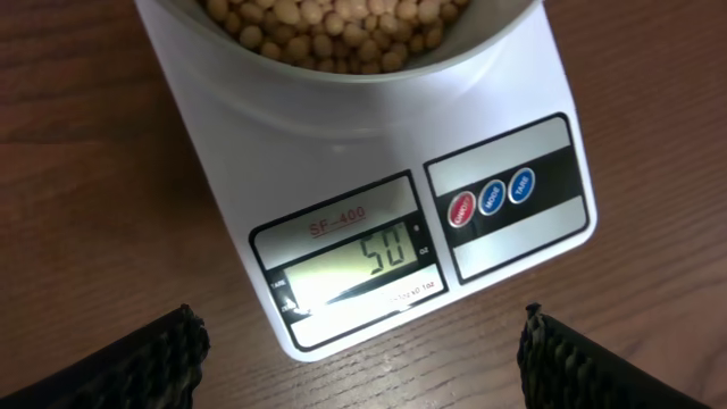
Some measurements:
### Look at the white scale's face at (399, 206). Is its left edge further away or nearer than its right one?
Nearer.

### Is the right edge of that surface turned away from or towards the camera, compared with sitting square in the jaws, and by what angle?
11 degrees away.

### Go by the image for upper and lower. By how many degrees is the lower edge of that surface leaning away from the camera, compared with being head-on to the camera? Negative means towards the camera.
8

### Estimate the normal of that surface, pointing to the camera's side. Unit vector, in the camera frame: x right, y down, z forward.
x=0.19, y=0.13, z=-0.97

